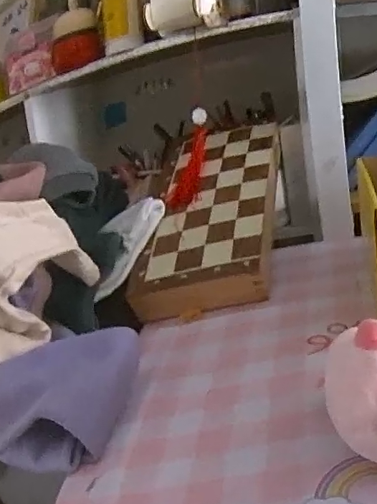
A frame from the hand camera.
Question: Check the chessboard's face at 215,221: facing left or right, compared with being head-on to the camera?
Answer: Left.

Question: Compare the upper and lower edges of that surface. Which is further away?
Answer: Upper.

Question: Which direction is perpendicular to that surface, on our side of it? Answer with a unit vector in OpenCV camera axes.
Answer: [-0.34, -0.69, -0.64]

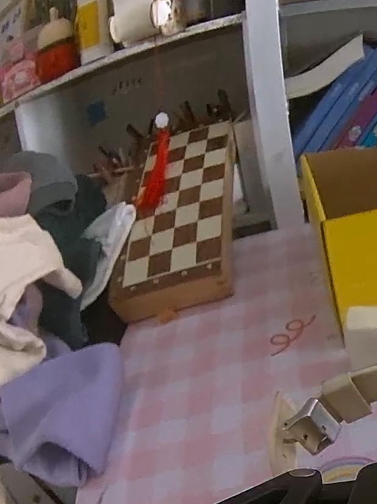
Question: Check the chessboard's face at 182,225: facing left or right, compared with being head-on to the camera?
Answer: Left.

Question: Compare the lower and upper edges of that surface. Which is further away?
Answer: Upper.

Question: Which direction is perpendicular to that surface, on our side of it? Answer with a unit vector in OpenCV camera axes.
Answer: [-0.36, -0.61, -0.71]

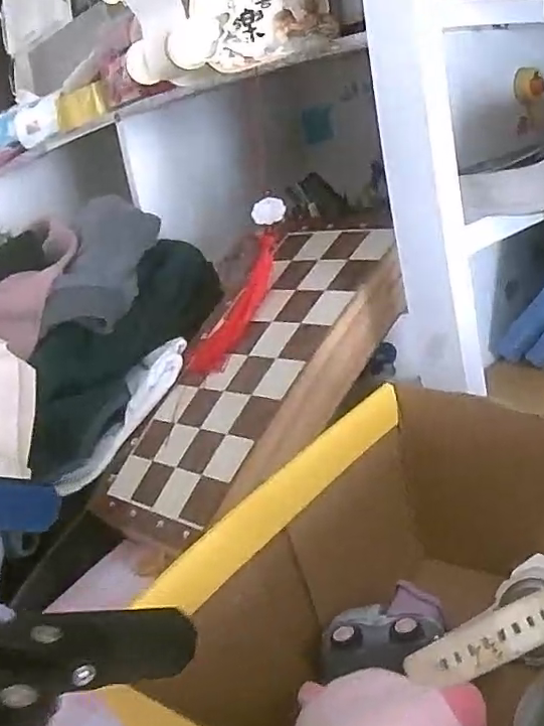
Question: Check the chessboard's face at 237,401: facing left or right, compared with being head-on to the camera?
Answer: Left.

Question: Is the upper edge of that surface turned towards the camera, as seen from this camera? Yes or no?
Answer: No.

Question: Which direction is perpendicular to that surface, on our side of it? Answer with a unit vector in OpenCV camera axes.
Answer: [-0.55, -0.63, -0.55]

